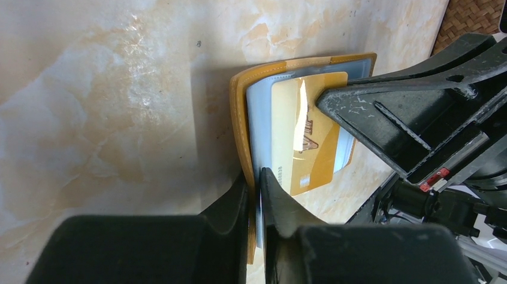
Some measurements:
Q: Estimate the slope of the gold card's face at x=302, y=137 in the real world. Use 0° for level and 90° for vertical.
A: 9 deg
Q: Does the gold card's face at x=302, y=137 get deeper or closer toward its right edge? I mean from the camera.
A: deeper
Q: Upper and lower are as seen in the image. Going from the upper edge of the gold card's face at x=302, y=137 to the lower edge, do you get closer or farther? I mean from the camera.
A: farther
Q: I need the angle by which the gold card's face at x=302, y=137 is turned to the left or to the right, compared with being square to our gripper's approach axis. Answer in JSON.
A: {"direction": "right", "degrees": 41}
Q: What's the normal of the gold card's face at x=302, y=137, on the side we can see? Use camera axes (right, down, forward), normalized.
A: [0.61, 0.34, -0.71]
